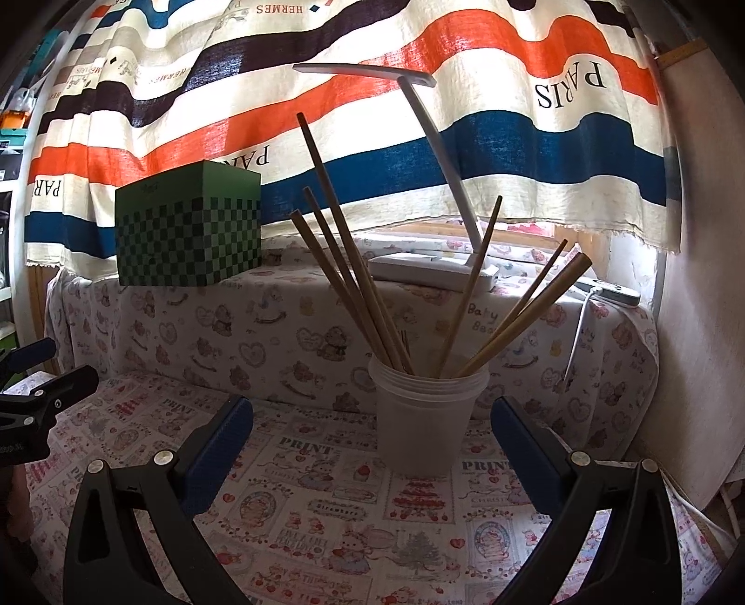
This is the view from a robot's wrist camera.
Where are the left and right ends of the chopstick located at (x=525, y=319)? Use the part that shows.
(x=457, y=378) and (x=586, y=255)

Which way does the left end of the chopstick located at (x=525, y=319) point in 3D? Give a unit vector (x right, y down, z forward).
(-0.40, 0.65, 0.65)

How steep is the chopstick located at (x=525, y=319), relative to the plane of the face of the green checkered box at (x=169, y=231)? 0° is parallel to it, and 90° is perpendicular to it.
23 degrees

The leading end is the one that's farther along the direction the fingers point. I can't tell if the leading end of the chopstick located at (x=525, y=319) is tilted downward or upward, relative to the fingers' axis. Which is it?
down

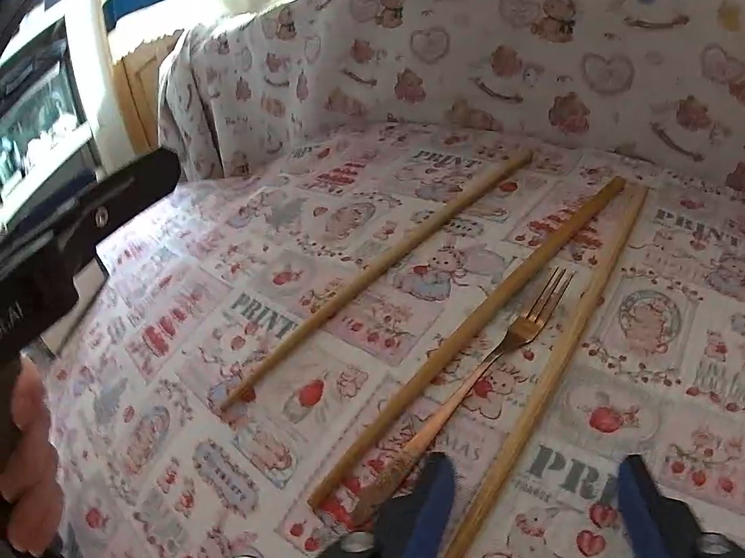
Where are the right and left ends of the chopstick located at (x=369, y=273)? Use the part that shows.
(x=533, y=153) and (x=225, y=414)

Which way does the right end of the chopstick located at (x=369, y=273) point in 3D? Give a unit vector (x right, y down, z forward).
(0.71, -0.59, 0.39)

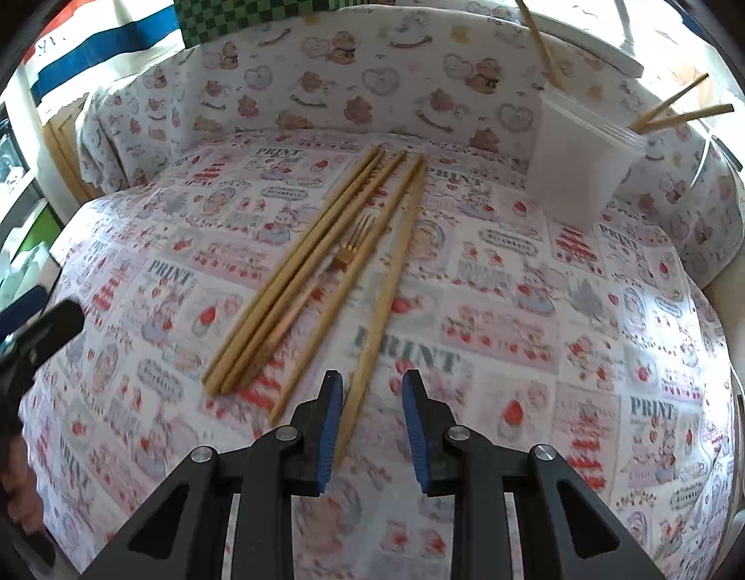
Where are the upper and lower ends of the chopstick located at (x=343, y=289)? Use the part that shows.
(x=421, y=156) and (x=270, y=425)

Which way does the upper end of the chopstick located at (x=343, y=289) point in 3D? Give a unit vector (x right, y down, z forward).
(0.38, -0.76, 0.53)

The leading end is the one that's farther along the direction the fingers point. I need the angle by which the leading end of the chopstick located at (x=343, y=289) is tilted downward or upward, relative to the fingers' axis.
up by 44 degrees

